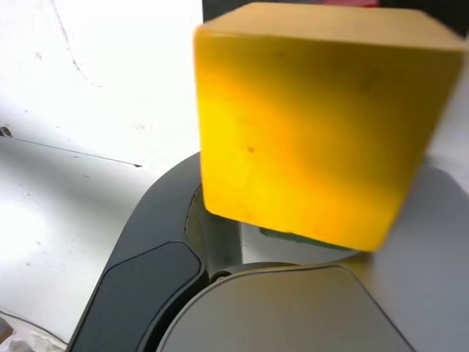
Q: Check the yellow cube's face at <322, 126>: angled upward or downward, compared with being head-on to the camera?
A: downward
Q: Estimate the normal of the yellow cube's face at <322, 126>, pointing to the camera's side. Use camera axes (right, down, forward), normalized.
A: (-0.30, 0.56, -0.77)
